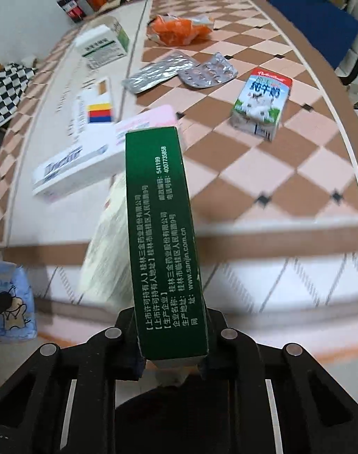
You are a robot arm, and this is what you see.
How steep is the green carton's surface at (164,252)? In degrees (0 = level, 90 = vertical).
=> 12°.
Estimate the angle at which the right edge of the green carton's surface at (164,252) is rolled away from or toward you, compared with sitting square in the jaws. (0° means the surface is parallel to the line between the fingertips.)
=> Toward by 5°.
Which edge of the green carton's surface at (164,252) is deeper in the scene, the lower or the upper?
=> Upper.
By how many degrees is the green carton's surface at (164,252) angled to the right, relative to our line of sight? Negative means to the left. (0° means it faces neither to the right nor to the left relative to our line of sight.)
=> -7
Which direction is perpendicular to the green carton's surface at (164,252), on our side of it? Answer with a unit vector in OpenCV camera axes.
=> [-0.05, -0.26, -0.96]
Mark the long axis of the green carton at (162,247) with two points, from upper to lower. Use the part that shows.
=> (152,128) and (174,366)
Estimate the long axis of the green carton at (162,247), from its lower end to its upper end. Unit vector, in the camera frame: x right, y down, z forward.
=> [-0.11, -0.96, 0.26]
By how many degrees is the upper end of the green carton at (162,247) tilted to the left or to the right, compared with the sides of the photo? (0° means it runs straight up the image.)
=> Left by 5°.
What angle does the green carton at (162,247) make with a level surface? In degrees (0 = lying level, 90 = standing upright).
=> 2°.
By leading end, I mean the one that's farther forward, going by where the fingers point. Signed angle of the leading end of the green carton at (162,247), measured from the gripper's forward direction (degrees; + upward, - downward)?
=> 62
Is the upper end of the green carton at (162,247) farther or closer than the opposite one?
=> Farther.
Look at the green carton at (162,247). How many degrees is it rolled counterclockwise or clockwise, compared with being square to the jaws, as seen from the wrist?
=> CCW by 6°.
